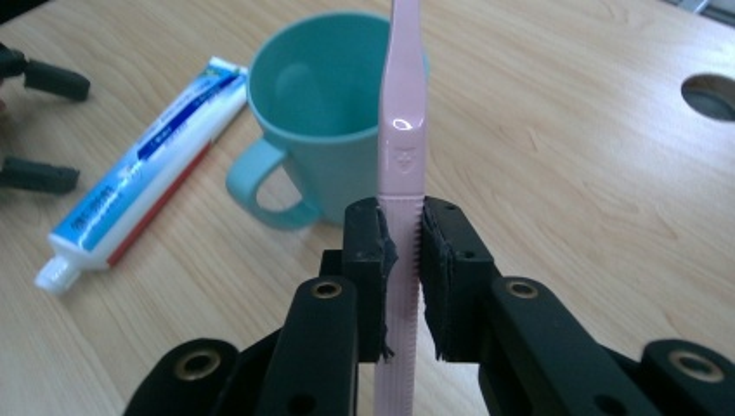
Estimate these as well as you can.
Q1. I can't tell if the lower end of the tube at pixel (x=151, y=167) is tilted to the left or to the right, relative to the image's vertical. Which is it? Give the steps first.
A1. Ends: lower (x=49, y=291); upper (x=239, y=63)
Result: to the left

